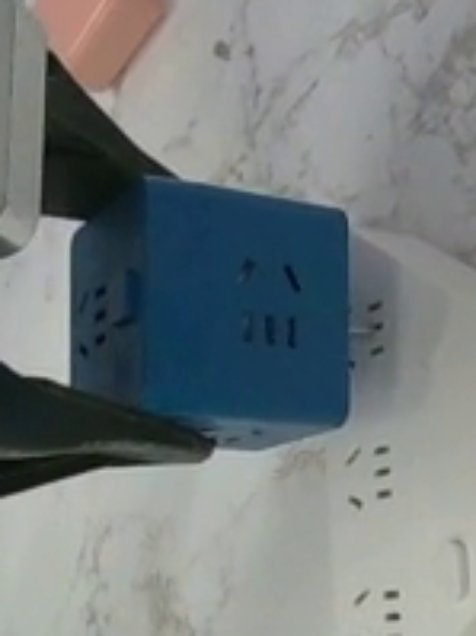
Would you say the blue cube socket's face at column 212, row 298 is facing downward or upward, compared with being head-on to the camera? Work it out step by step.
Normal (right, down, forward): (0.43, -0.19, -0.88)
Result: Up

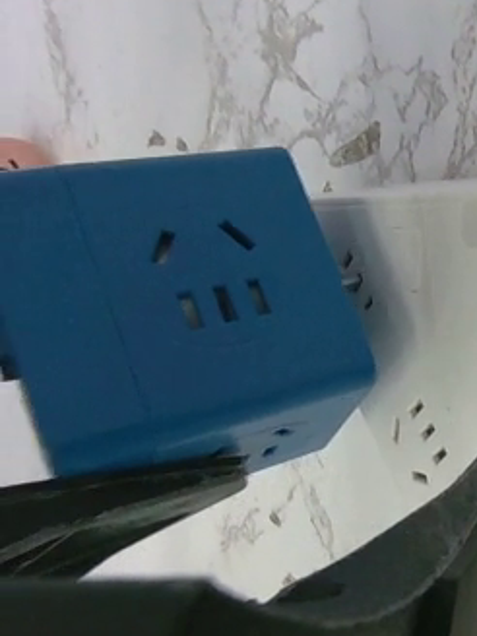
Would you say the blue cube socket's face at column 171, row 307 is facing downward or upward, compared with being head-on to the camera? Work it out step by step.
Normal (right, down, forward): (0.10, -0.38, -0.92)
Result: Up

